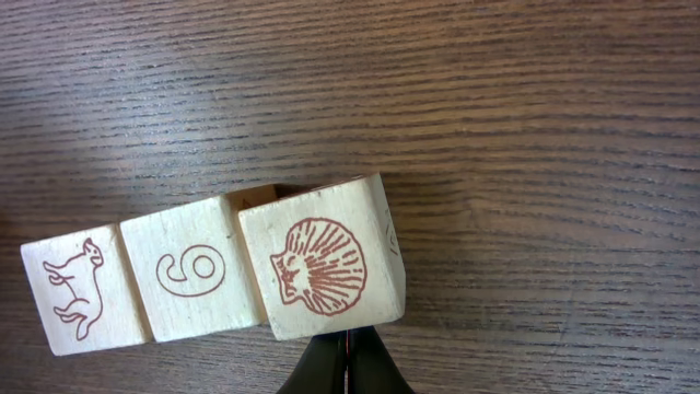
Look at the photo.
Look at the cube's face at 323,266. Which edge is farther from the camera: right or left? the left edge
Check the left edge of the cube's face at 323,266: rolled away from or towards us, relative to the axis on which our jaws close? away from us
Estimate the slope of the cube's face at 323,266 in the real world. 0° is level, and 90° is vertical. 1 degree
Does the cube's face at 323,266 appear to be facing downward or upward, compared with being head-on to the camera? downward
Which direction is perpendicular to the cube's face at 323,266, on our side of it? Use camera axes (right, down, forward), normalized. (-0.15, 0.13, -0.98)
